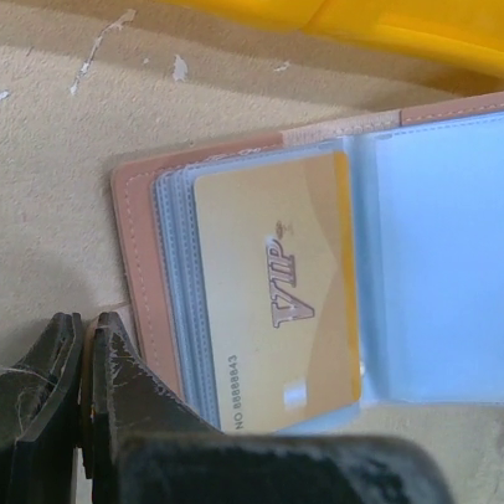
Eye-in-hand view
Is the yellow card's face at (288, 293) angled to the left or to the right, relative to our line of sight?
to the right

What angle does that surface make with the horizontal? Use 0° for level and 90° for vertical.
2°

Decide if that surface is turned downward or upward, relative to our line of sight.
downward

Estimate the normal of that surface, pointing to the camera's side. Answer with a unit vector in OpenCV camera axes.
[0.53, 0.14, -0.84]

